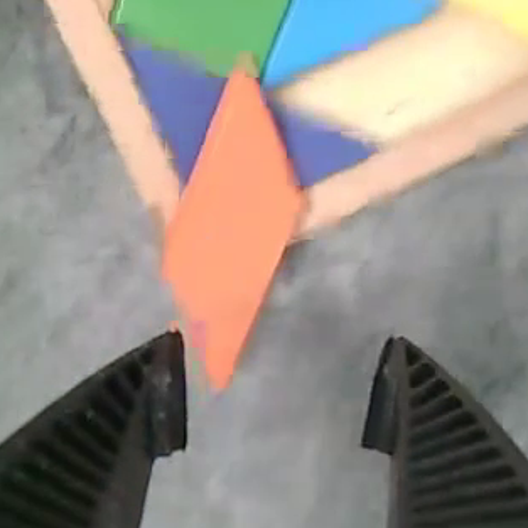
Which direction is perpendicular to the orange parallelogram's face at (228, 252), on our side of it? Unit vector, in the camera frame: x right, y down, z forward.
(0.13, 0.30, -0.94)
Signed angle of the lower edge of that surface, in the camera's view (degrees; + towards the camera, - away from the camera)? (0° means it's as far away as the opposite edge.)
-17
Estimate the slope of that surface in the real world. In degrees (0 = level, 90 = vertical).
4°
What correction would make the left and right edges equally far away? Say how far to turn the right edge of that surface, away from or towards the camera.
turn it 5° towards the camera
